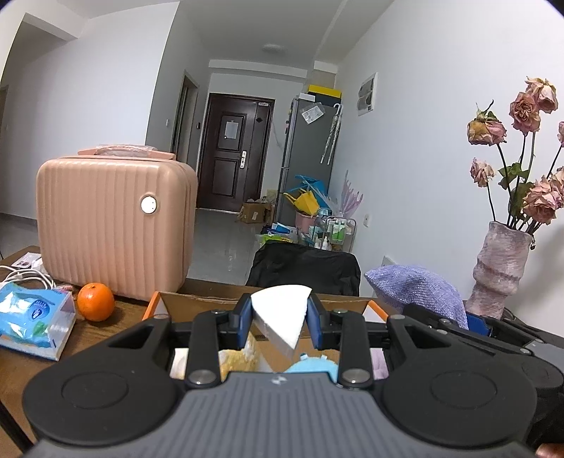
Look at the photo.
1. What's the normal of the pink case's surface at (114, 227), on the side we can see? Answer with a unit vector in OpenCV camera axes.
x=0.11, y=0.25, z=-0.96
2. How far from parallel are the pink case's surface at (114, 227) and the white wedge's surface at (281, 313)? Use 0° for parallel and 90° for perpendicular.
78°
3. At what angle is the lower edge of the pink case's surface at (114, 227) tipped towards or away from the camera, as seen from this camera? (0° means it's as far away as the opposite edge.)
16° away from the camera
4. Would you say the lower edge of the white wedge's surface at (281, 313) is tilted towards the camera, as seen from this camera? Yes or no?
Yes
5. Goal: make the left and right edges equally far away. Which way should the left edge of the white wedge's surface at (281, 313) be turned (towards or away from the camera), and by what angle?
Turn it 6° towards the camera
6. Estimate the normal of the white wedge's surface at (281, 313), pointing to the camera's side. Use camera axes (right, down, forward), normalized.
x=-0.08, y=-0.89, z=-0.45
